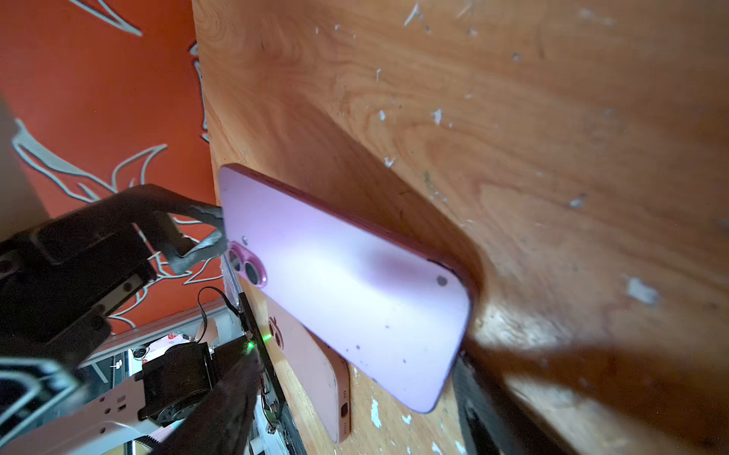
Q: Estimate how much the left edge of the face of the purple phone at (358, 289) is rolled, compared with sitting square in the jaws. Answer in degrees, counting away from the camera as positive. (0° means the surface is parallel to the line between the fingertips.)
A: 37
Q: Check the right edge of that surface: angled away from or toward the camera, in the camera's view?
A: Toward.
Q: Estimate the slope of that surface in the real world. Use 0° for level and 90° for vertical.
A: 17°.
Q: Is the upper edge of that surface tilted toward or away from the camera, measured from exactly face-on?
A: Toward.
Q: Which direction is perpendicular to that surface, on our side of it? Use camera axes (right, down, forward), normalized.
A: x=-0.56, y=0.31, z=-0.77
